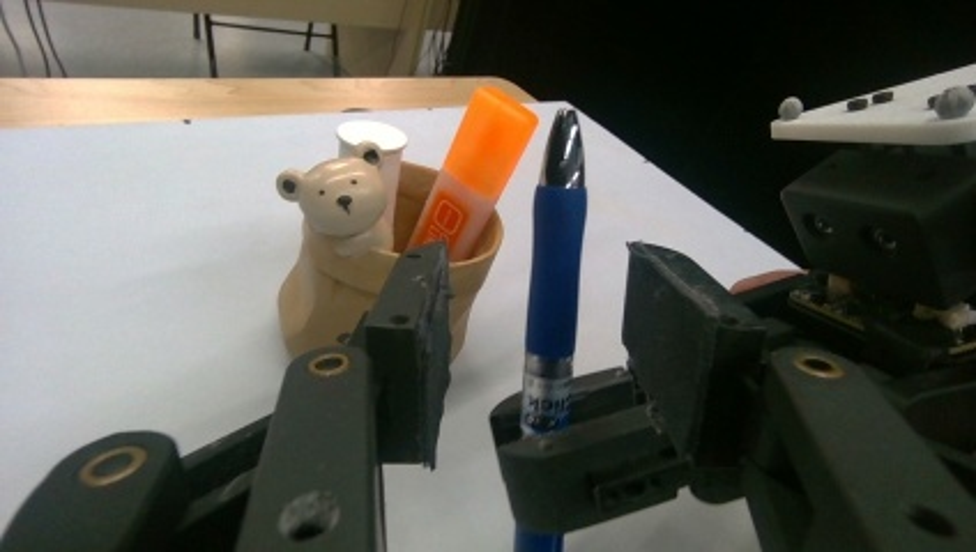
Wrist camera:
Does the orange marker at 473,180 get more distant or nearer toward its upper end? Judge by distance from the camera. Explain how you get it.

Ends: upper 515,97; lower 434,259
Axis, lower to upper (right, down, forward): [0.44, -0.76, -0.48]
Result: Nearer.

